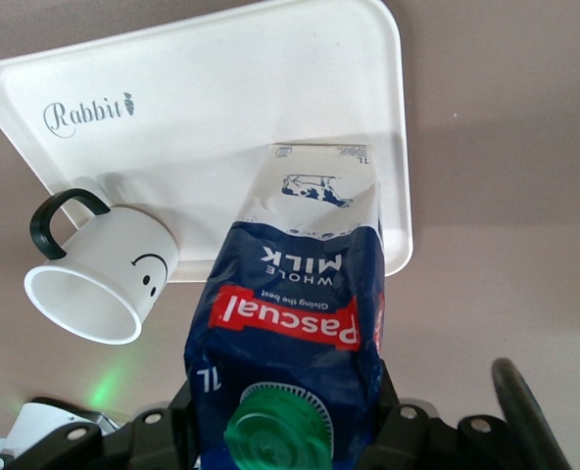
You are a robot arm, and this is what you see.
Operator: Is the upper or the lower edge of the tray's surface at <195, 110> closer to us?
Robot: Upper
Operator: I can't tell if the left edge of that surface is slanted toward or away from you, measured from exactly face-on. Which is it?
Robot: Away
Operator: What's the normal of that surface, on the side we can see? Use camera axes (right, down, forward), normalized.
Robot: [-0.22, 0.64, -0.74]
